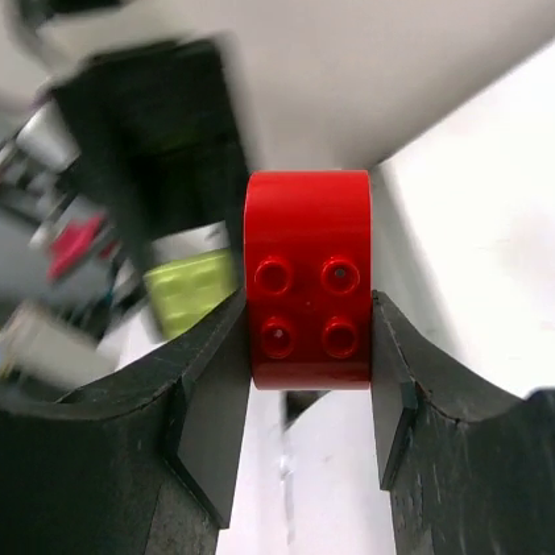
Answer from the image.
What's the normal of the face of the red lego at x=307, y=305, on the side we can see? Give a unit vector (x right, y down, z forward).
(-0.15, 0.26, -0.95)

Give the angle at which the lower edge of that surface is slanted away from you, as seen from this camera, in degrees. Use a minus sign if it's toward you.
18

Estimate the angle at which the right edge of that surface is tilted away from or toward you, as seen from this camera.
Toward by 6°

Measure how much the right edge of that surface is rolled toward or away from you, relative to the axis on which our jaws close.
Toward by 3°

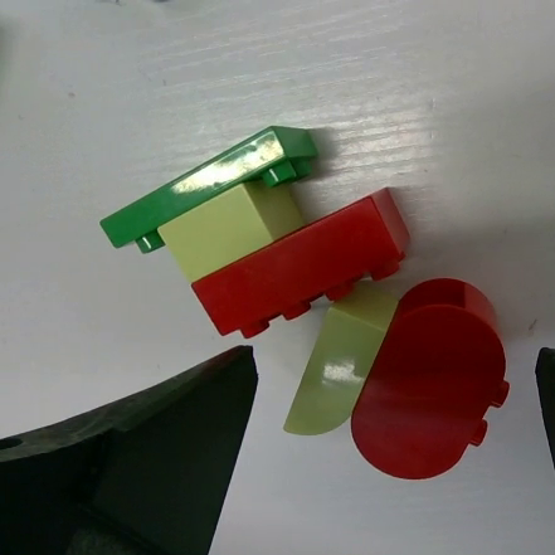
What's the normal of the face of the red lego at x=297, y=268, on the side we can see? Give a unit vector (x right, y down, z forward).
(-0.34, 0.25, -0.91)

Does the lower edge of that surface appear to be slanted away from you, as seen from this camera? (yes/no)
Yes

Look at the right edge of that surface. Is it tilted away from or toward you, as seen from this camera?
Toward

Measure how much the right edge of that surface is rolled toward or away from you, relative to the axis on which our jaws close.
Toward by 5°

